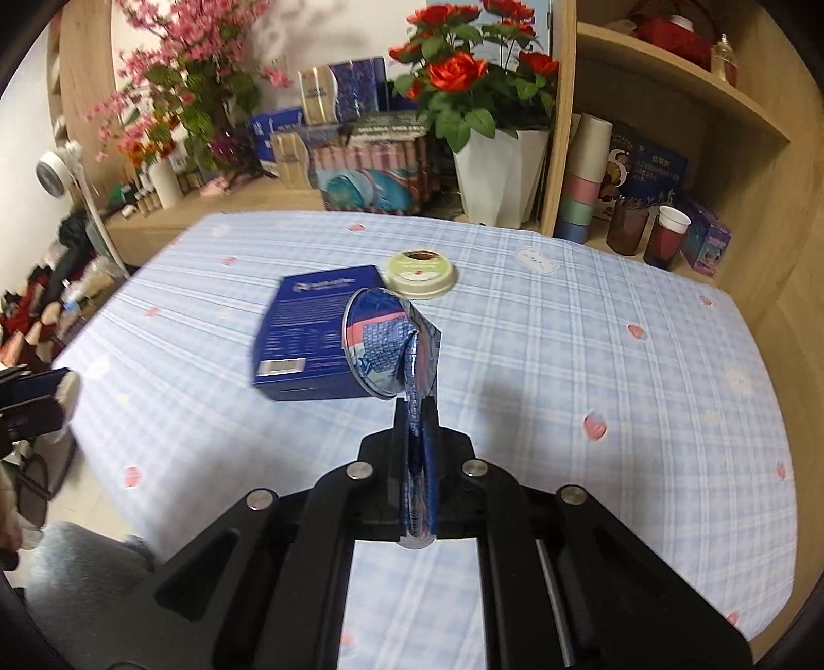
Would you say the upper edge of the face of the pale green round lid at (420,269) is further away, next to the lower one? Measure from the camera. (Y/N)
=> Y
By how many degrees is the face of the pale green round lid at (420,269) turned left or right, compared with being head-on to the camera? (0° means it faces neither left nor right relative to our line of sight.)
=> 0 degrees
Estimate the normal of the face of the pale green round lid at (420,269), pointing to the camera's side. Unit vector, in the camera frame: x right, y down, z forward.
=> (-0.02, -0.67, -0.74)
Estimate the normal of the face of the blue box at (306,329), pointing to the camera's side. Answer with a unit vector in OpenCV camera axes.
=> (-0.03, -0.67, -0.74)
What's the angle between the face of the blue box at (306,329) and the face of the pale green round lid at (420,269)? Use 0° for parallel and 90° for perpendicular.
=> 0 degrees
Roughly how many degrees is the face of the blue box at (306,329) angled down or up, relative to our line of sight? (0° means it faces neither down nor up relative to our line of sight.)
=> 45 degrees up
